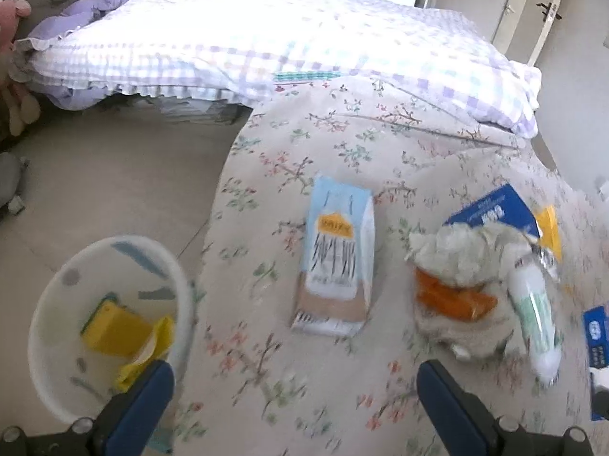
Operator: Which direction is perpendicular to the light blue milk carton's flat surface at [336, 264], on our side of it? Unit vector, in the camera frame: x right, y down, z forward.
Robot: x=0.15, y=-0.60, z=-0.79
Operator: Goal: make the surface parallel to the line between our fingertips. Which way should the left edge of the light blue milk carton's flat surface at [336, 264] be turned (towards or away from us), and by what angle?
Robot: turn it away from us by 6°
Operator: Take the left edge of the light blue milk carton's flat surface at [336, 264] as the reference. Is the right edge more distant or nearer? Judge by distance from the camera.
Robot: more distant
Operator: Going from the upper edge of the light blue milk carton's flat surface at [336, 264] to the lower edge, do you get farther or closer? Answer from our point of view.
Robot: closer
